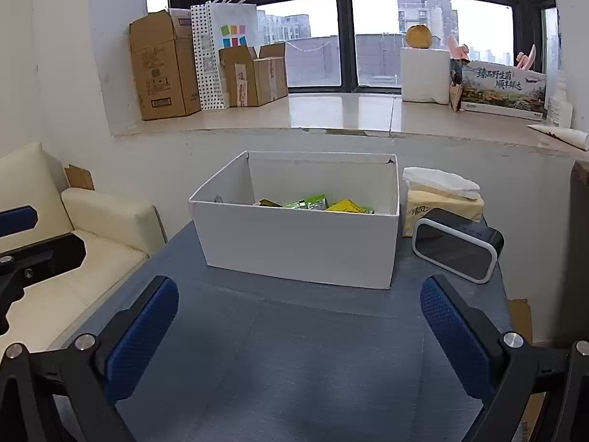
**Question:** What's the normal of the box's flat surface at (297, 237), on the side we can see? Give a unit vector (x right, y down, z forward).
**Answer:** [-0.27, 0.54, -0.80]

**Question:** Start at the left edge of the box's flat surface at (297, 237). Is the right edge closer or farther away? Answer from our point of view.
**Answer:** closer

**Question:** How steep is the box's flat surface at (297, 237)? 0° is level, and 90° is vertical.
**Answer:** 90°

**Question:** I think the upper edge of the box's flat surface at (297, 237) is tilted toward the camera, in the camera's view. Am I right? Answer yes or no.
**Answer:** yes

